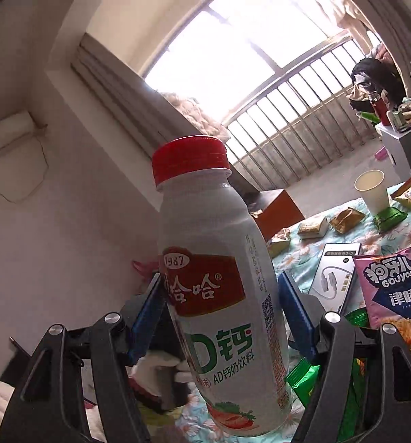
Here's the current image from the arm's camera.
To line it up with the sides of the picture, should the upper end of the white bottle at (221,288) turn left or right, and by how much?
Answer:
Turn it right by 16°.
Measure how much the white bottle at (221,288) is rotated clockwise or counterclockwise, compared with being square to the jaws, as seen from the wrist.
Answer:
Counterclockwise by 16°.
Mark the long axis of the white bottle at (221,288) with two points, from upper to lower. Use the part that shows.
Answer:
(182,138) and (264,433)
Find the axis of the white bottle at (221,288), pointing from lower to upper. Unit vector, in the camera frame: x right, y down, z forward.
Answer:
[-0.25, -0.96, 0.15]
